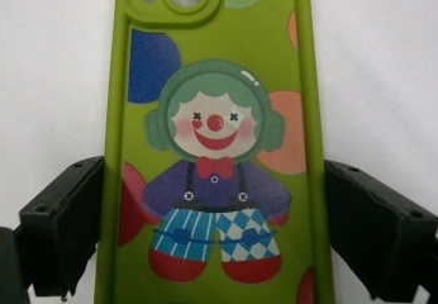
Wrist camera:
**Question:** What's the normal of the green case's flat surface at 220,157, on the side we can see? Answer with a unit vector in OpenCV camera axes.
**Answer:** x=0.11, y=-0.18, z=-0.98

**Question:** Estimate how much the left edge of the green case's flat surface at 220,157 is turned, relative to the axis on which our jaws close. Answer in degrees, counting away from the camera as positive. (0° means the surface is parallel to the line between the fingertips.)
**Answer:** 2

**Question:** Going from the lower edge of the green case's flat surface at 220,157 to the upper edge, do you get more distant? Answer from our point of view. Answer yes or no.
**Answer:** Yes

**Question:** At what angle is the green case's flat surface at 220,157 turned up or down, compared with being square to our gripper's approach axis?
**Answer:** 28° up

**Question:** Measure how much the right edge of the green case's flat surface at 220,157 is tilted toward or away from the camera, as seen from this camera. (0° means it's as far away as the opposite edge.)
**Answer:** 7° away

